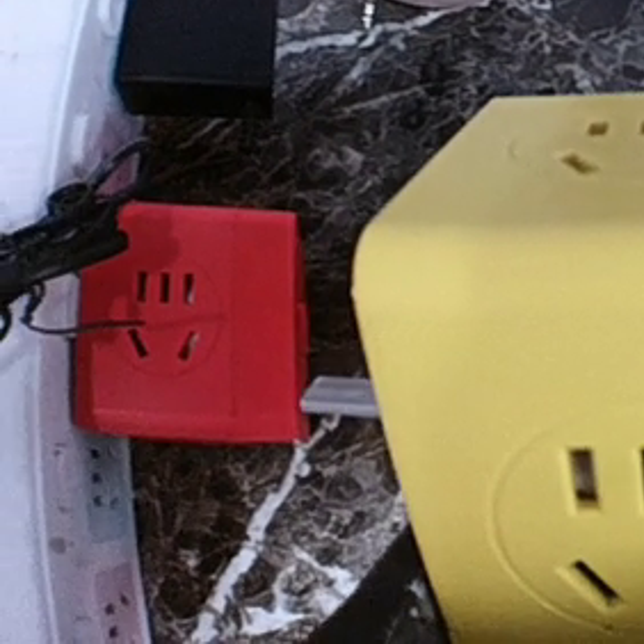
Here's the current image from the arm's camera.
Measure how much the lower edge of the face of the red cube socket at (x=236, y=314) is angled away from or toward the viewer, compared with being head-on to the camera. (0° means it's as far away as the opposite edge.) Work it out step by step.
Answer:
Normal (right, down, forward): (-0.02, -0.18, -0.98)
Result: 11° toward the viewer
